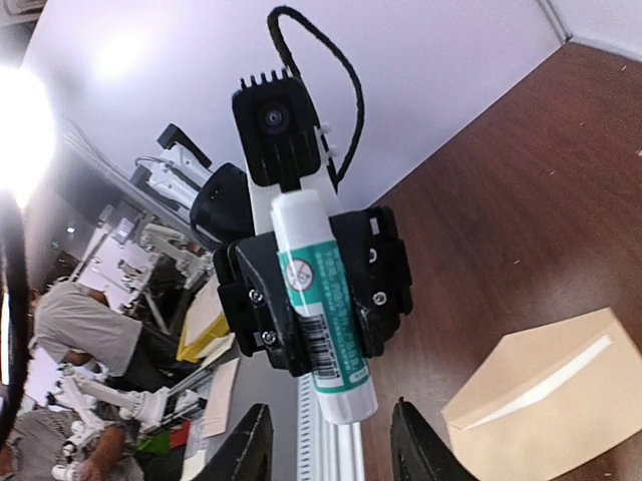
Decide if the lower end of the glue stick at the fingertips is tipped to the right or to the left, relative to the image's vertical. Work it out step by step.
Ends: lower [353, 422]; upper [292, 191]
Result: right
